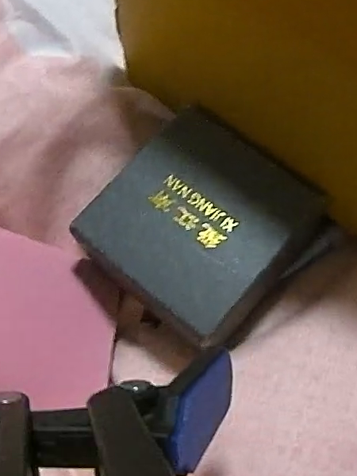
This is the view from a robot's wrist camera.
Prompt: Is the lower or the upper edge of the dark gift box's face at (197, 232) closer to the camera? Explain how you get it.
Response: Normal (right, down, forward): [-0.12, -0.37, -0.92]
Result: lower

